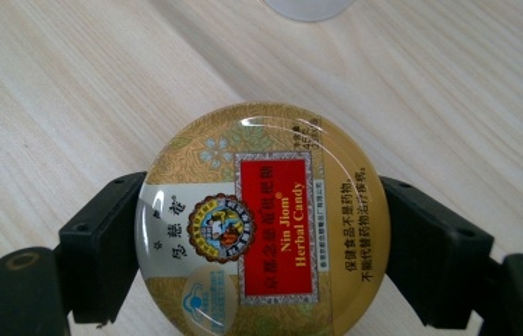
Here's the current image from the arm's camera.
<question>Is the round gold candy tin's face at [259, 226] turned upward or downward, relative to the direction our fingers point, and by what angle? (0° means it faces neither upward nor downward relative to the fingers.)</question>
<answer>Upward by 23 degrees.</answer>
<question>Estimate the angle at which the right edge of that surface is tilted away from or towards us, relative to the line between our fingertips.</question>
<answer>Away from us by 1 degree.</answer>
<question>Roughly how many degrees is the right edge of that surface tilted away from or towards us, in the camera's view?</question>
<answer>Away from us by 8 degrees.</answer>
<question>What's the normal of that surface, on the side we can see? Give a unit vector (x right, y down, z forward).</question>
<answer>(0.14, -0.11, -0.98)</answer>
